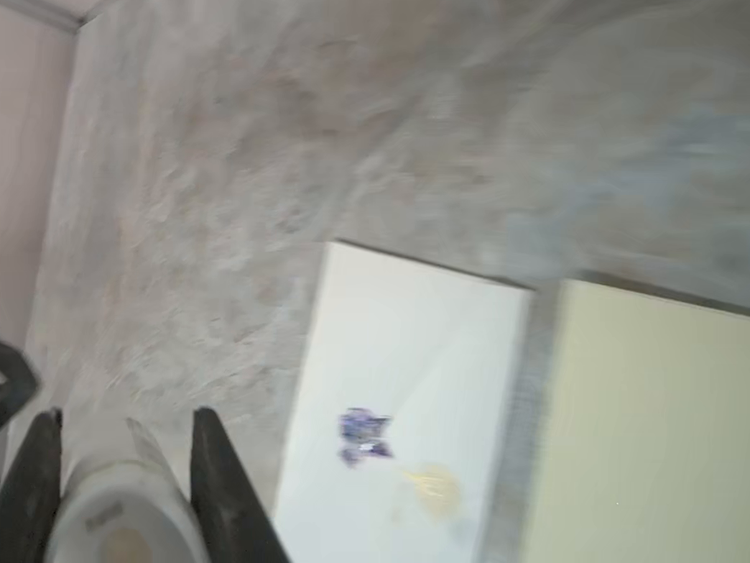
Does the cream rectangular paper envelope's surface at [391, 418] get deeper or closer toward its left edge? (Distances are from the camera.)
Deeper

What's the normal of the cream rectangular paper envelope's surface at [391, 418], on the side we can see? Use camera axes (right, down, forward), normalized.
(-0.51, -0.09, -0.86)

